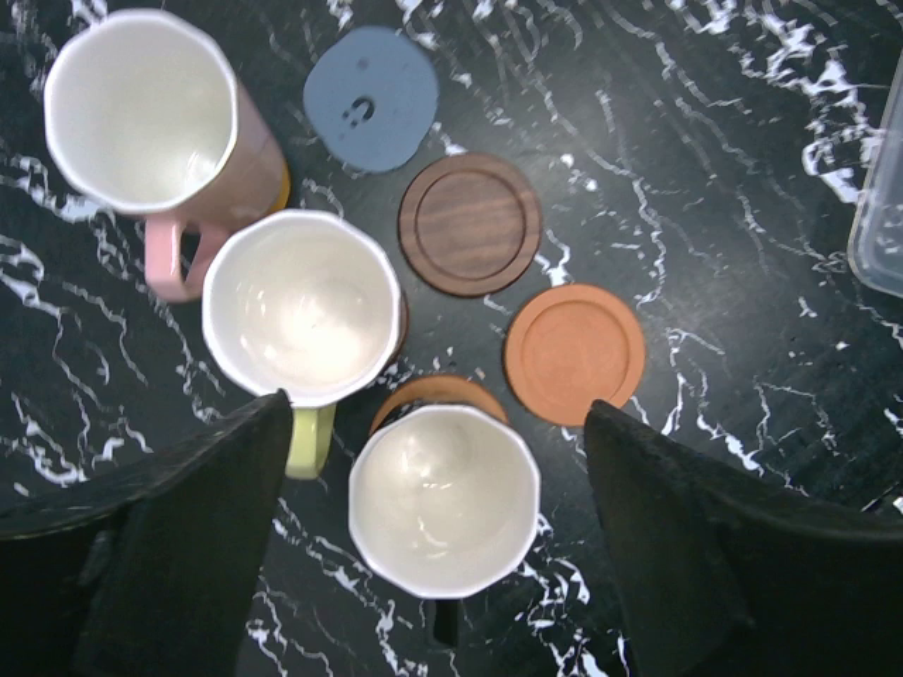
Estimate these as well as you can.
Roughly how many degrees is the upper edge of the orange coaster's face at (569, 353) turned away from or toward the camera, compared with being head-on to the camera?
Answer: 2 degrees toward
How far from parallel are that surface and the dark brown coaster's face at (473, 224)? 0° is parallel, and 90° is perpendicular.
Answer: 1 degree
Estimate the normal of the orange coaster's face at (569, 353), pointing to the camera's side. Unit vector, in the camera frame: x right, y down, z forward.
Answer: [0.05, 0.00, -1.00]
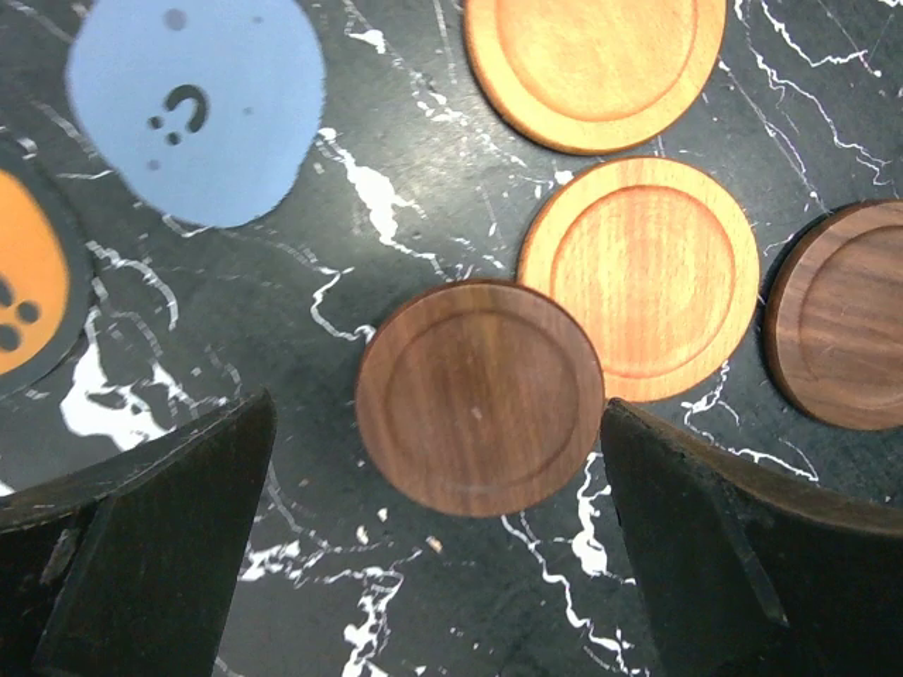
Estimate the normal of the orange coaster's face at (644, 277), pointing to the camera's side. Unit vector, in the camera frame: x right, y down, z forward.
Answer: [0.08, 0.15, -0.99]
